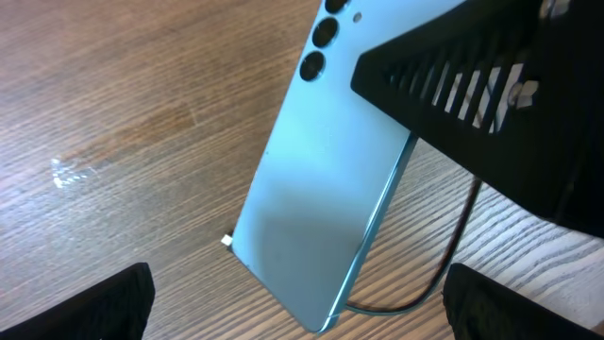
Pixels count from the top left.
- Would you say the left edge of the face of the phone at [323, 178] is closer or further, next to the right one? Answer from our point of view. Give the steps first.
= Normal (right, down, forward): x=-0.64, y=-0.14, z=-0.76
Result: Further.
